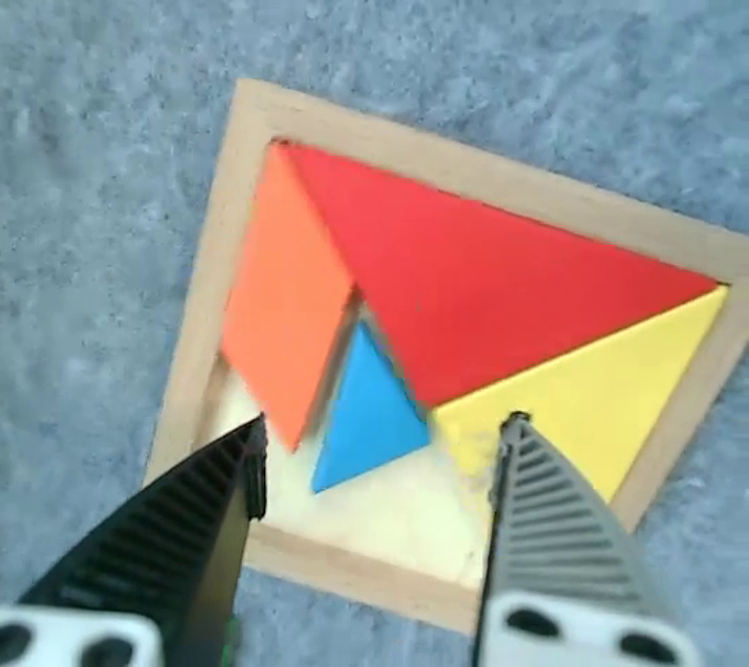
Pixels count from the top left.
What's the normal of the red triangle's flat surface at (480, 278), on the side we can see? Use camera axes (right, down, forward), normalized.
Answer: x=0.01, y=0.36, z=-0.93
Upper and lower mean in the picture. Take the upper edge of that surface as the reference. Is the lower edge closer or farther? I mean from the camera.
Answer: Farther.
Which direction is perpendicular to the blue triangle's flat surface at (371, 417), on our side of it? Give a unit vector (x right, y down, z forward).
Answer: x=0.00, y=0.38, z=-0.92
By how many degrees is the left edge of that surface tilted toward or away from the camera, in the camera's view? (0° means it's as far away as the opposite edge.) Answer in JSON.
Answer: {"direction": "none", "degrees": 0}
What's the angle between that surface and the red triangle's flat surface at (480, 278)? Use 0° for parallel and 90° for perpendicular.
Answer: 1°.
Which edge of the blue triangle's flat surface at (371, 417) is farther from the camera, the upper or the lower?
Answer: Lower.
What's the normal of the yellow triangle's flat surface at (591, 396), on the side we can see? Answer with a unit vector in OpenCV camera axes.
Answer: x=0.02, y=0.37, z=-0.93
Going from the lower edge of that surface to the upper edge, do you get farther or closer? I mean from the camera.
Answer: Closer.
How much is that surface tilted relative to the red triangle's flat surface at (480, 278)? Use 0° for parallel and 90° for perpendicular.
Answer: 1°.
